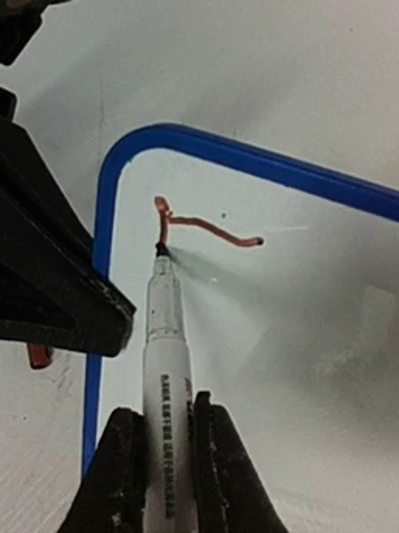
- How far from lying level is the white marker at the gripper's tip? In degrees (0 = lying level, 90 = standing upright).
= 28 degrees.
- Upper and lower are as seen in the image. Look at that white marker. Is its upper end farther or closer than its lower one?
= Farther.
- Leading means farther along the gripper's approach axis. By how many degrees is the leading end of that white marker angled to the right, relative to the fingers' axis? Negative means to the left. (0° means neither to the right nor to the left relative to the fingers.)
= -1
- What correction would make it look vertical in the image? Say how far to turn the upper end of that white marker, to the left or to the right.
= Turn it to the right by 2 degrees.
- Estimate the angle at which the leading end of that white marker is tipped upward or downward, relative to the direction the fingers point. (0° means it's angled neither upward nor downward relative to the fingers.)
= Downward by 4 degrees.
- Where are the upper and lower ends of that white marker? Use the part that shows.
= 163,244 and 172,532
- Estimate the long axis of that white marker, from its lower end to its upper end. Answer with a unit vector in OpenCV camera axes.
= x=-0.07, y=-0.56, z=0.82
